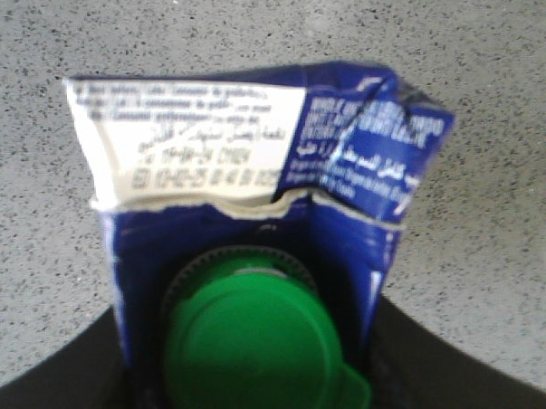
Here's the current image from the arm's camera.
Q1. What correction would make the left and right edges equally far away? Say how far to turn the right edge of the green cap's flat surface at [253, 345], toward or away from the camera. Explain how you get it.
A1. Normal (right, down, forward): x=0.08, y=0.13, z=-0.99
Result: Turn it 2 degrees toward the camera

